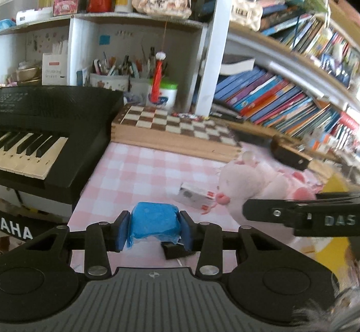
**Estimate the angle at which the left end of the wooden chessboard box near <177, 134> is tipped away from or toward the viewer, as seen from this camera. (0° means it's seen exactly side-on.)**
toward the viewer by 3°

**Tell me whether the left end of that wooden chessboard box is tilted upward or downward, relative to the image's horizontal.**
upward

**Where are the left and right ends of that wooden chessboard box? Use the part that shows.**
<112, 121> and <241, 150>

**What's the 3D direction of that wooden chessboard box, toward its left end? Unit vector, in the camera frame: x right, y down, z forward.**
x=-0.97, y=-0.22, z=-0.10

